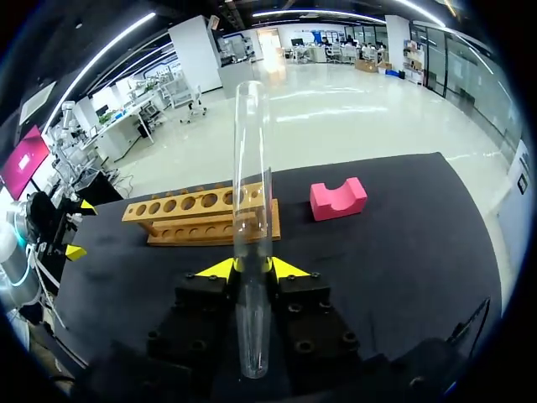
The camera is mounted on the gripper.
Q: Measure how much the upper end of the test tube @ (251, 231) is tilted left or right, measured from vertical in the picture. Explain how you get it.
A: Ends: upper (251, 81); lower (255, 378)
Result: Left by 1 degree.
